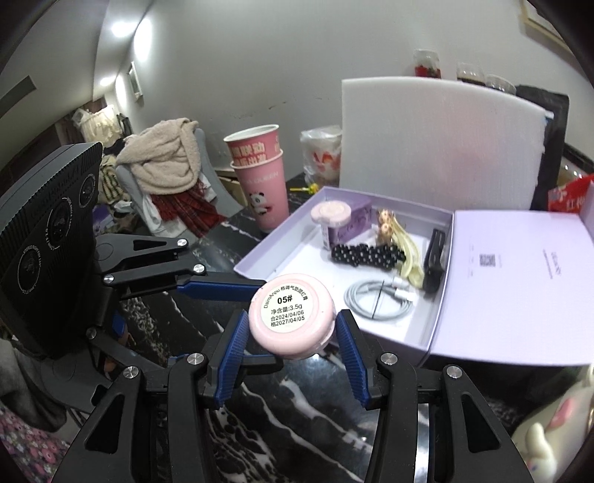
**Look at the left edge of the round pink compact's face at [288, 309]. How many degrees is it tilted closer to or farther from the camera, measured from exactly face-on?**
Farther by 19 degrees.

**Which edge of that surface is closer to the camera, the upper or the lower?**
Lower.

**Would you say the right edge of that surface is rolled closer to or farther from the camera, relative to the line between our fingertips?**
Closer.

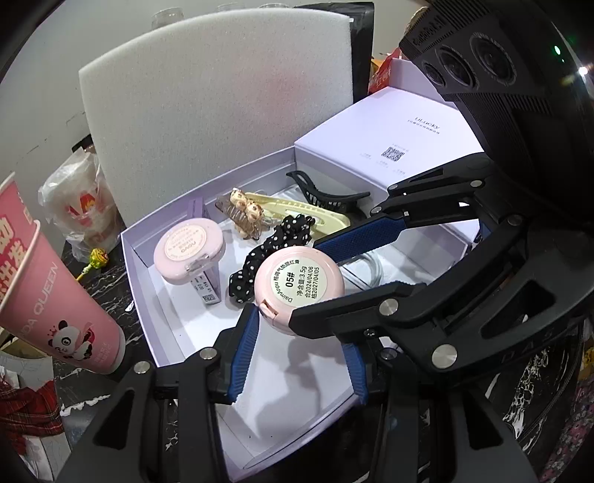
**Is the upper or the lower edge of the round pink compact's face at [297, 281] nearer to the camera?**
Lower.

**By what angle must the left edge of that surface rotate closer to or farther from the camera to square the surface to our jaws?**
0 degrees.

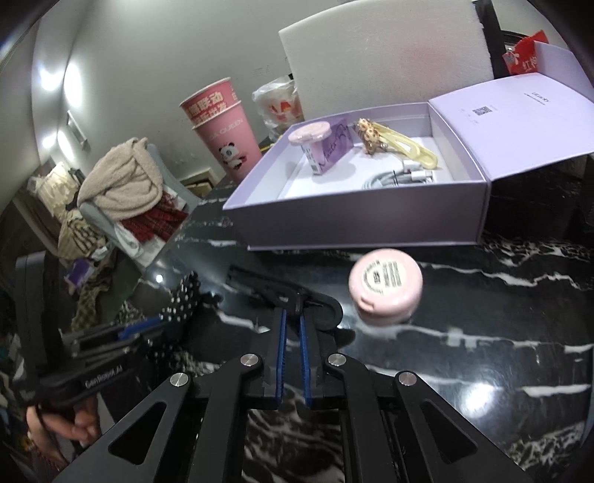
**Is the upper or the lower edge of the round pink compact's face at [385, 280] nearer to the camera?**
Lower.

